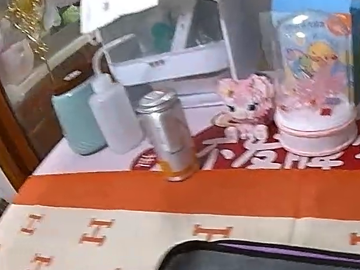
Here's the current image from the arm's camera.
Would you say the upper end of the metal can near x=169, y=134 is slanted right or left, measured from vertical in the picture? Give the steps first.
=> Ends: upper x=155, y=89; lower x=184, y=179
Result: Left.
